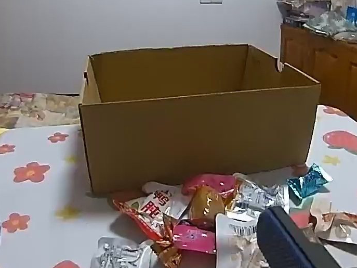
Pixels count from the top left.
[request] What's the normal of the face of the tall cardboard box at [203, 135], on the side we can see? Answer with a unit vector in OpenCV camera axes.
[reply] (0.22, 0.50, -0.84)
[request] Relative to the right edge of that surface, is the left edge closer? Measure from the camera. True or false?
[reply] True.
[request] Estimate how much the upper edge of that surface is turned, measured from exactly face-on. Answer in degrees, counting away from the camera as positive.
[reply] -32
